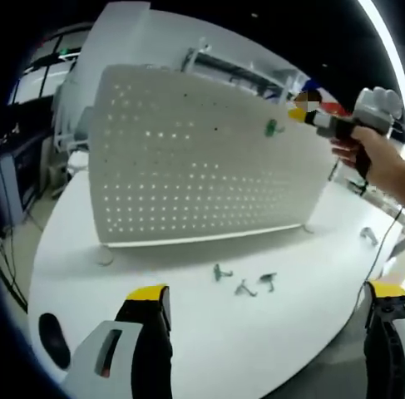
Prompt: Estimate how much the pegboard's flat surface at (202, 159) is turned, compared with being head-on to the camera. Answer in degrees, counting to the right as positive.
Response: 18

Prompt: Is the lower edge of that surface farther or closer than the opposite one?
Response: Farther.

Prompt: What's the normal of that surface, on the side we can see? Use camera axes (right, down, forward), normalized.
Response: x=0.30, y=0.50, z=-0.81

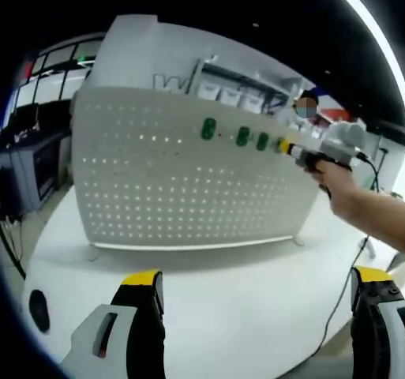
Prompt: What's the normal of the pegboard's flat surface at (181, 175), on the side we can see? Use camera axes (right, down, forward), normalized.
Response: x=0.20, y=0.45, z=-0.87

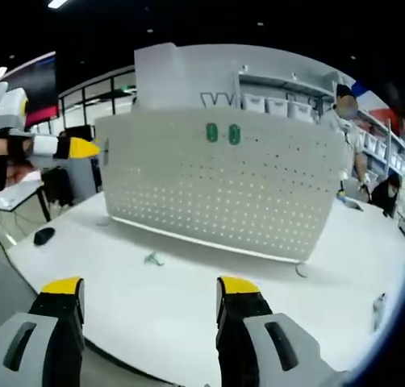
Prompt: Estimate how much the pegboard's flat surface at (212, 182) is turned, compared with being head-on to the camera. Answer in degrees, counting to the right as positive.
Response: -11

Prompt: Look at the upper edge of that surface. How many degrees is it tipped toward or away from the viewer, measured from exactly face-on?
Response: 19 degrees toward.

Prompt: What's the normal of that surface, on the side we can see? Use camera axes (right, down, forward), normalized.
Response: x=-0.24, y=0.37, z=-0.90

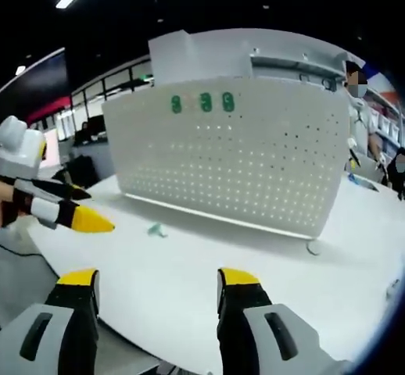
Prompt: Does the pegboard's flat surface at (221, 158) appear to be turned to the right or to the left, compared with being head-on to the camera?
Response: Left.

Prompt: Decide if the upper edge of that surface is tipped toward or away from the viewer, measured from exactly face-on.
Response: Toward.

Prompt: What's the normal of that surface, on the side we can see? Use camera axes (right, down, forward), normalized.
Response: x=-0.36, y=0.43, z=-0.83

